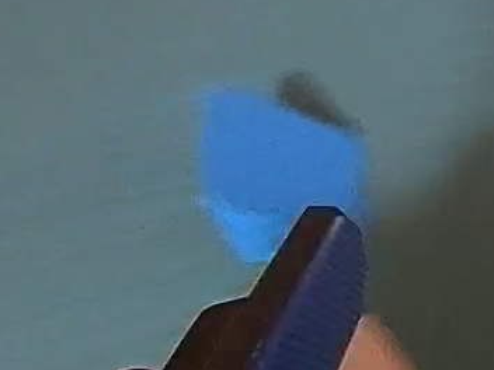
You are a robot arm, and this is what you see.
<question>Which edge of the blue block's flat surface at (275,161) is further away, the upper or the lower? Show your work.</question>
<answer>Normal (right, down, forward): (0.50, -0.46, -0.74)
Result: upper</answer>
